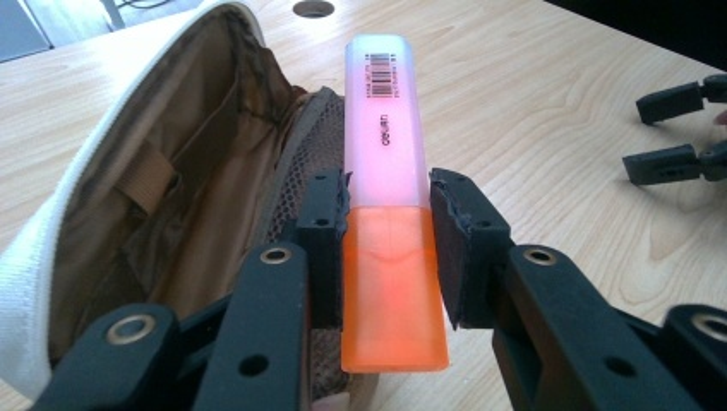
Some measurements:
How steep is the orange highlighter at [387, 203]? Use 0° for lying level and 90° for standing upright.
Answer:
9 degrees
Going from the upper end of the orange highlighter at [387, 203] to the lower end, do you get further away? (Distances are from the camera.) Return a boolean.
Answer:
False
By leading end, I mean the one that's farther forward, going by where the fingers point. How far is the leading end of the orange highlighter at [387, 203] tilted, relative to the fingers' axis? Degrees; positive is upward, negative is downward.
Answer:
43
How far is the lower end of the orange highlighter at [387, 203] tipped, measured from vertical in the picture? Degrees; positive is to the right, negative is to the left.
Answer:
2
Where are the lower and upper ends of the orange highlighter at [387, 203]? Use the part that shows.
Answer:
[394, 371] and [379, 33]
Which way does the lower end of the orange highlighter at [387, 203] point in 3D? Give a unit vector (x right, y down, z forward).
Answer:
(0.00, 0.87, -0.50)
